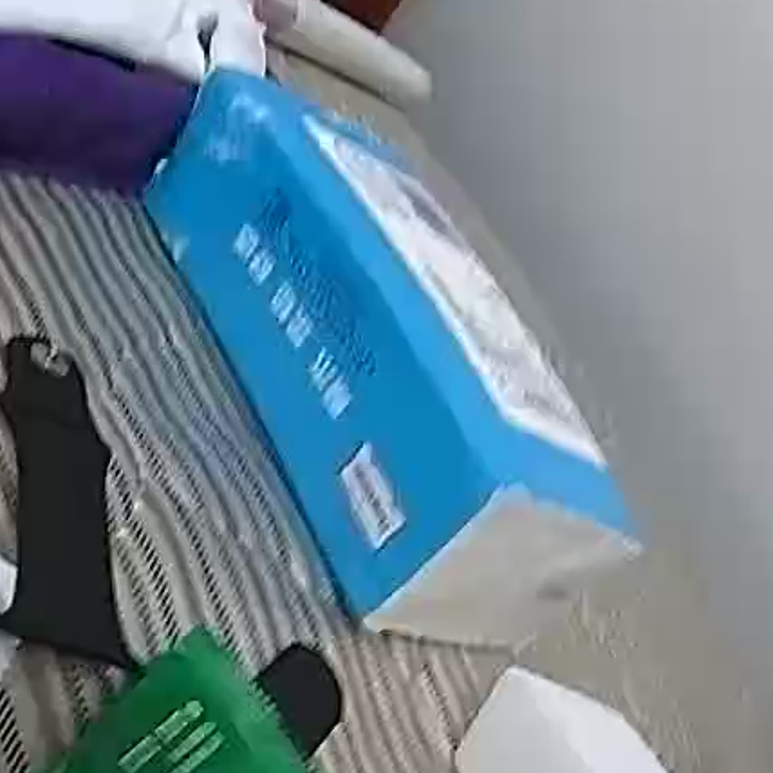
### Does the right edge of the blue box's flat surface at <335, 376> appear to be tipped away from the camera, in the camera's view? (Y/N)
N

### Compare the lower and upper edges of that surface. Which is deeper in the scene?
upper

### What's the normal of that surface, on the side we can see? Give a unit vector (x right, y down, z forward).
(-0.65, -0.13, -0.75)

